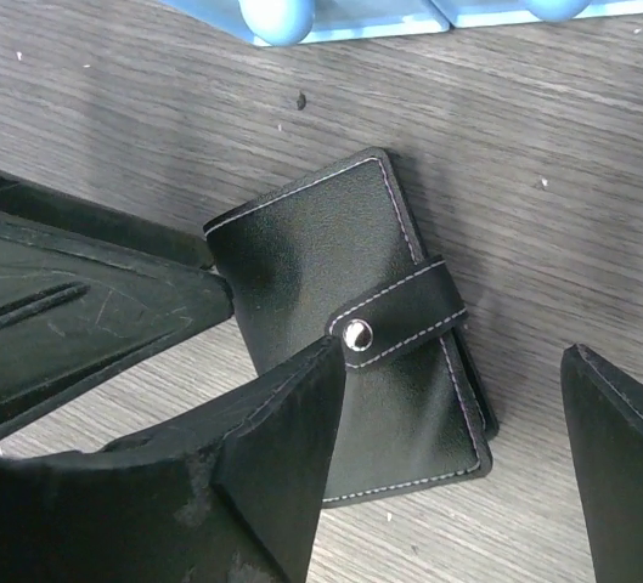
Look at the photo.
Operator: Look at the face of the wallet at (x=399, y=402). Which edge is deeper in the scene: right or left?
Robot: left
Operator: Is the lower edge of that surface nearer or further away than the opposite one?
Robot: further away
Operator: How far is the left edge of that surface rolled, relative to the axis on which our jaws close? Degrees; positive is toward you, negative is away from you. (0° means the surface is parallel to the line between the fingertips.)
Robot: -14
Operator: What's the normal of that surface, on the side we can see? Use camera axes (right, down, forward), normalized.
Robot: [-0.49, 0.07, -0.87]
